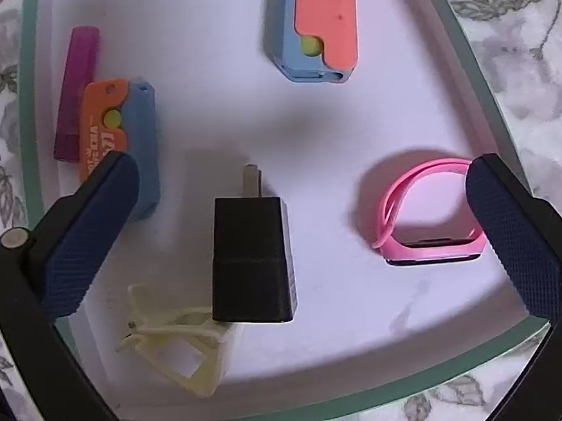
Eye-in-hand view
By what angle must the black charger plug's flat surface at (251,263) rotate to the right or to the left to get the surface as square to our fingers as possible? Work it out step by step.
Normal (right, down, forward): x=-0.07, y=-0.08, z=-0.99
Fingers: x=0.04, y=-0.64, z=0.77
Result: Turn it 3° right
